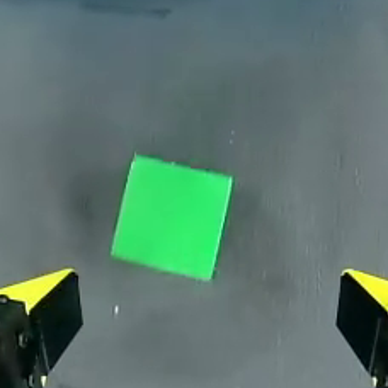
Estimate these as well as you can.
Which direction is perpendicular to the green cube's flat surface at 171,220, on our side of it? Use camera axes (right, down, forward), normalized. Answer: x=-0.02, y=-0.05, z=-1.00
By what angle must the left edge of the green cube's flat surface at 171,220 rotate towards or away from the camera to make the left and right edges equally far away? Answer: Turn it towards the camera by 5°.
